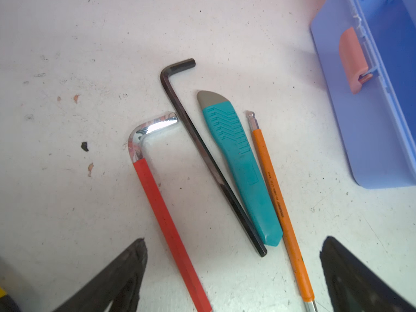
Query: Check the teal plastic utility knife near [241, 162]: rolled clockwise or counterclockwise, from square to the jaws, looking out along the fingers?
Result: counterclockwise
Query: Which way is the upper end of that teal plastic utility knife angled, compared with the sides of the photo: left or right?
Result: left
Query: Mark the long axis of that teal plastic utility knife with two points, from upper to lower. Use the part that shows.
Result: [208, 87] and [277, 245]
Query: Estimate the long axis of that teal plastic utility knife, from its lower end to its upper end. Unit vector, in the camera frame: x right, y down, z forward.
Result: [-0.40, -0.91, 0.14]
